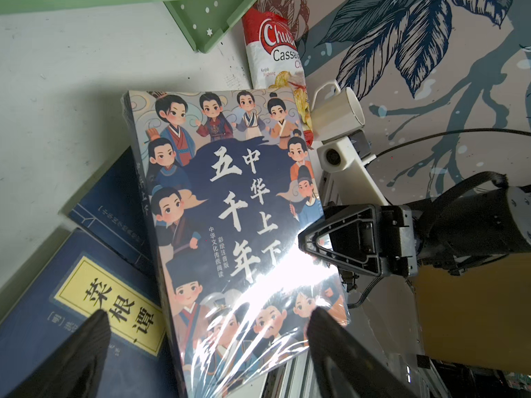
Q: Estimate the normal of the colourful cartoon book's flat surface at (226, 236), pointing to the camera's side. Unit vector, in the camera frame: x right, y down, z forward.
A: x=0.59, y=-0.13, z=-0.80
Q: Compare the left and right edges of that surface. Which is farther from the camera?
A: right
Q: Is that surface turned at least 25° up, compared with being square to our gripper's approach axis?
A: yes
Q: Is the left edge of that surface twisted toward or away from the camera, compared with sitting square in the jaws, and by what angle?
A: 22° toward
